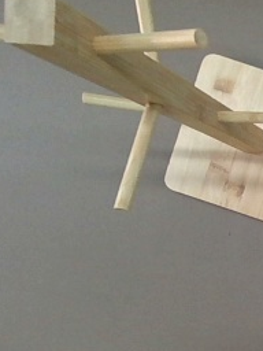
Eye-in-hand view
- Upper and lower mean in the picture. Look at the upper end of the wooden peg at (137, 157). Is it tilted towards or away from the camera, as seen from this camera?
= away
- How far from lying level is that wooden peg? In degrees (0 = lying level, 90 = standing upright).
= 18°
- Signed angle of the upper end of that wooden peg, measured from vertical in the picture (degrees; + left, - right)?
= -17
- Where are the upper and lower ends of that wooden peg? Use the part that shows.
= (153, 104) and (121, 210)
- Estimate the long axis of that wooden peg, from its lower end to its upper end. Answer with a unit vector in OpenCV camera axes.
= (0.27, -0.90, 0.33)
